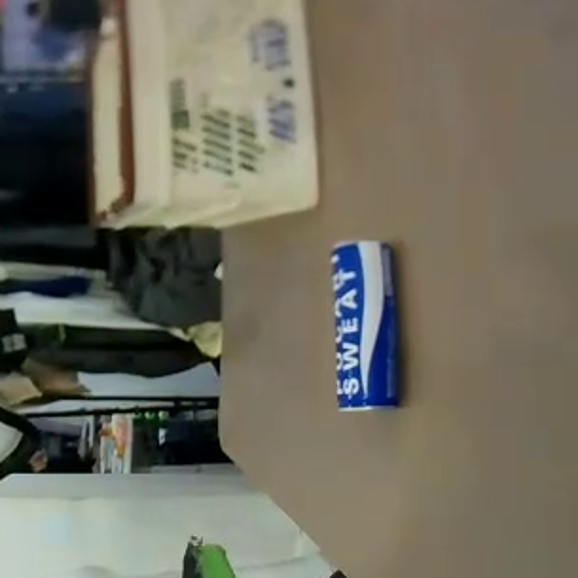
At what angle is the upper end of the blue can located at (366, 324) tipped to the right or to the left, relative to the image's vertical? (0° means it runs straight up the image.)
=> left by 3°
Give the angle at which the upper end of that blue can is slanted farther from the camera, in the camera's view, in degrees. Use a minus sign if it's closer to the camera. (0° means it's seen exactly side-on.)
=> 5
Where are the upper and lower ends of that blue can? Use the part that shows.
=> (360, 241) and (368, 407)
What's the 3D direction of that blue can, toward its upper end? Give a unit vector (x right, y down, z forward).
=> [-0.05, -0.99, 0.14]
